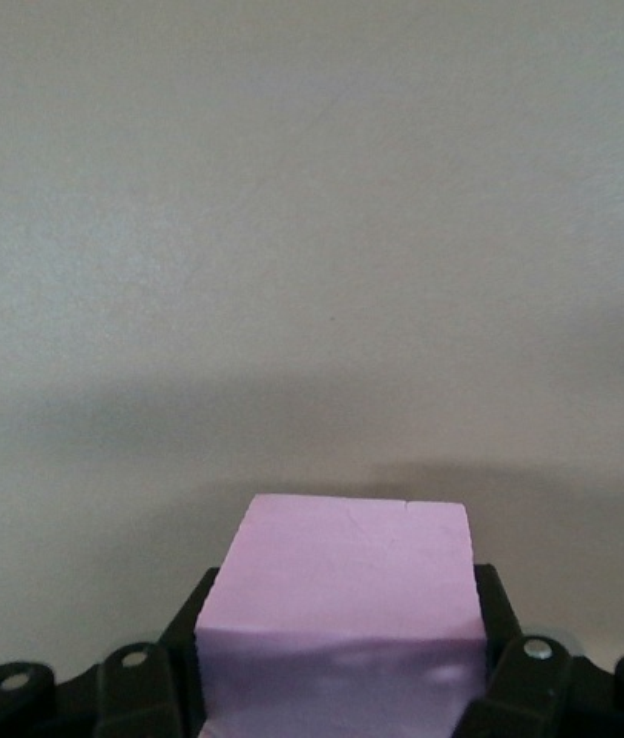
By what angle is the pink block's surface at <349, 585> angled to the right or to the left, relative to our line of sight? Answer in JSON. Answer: {"direction": "none", "degrees": 0}
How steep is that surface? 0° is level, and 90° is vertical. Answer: 83°.
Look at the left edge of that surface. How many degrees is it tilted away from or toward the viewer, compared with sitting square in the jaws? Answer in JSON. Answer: {"direction": "toward", "degrees": 2}
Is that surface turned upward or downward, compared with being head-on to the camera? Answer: Up.
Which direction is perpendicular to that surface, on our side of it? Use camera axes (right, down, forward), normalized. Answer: (-0.01, -0.97, -0.25)
